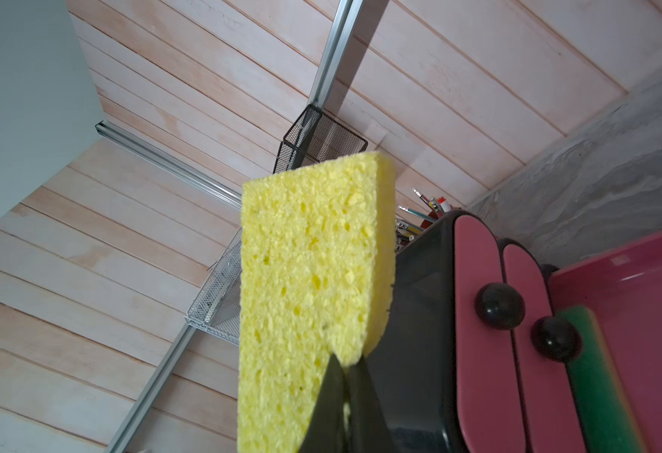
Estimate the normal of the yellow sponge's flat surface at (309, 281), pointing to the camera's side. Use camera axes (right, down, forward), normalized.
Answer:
x=-0.66, y=-0.09, z=-0.75
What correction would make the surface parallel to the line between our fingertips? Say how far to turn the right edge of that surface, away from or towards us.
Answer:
turn it away from us by 37 degrees
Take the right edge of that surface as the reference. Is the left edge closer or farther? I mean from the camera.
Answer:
farther
